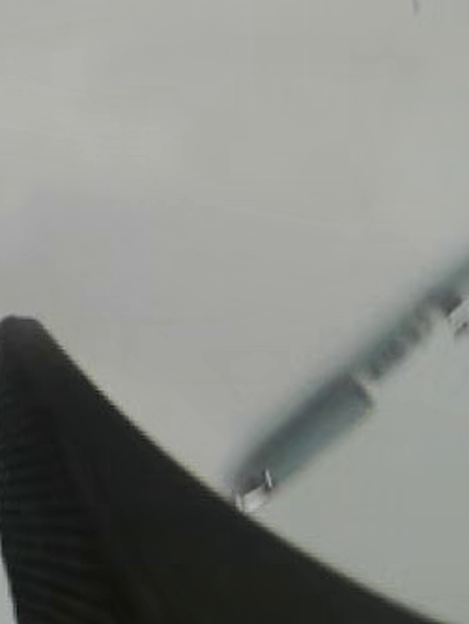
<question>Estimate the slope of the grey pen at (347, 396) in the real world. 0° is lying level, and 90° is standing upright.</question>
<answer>0°</answer>
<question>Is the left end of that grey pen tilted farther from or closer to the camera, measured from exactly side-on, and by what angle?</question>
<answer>4° closer</answer>
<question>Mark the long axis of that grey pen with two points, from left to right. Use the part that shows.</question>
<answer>(231, 500) and (468, 287)</answer>
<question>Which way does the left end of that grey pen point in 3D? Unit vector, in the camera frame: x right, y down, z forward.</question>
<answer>(-0.71, 0.70, -0.05)</answer>
